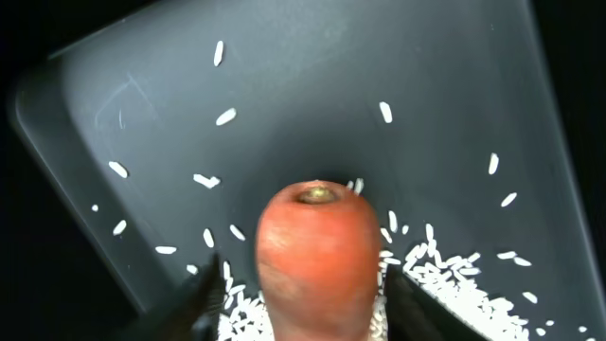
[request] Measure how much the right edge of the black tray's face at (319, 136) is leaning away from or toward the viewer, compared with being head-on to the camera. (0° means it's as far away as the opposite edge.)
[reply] 5° away
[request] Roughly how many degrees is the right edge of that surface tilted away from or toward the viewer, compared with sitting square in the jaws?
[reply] 3° away
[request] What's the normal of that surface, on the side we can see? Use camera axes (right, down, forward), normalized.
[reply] (0.04, 0.21, -0.98)
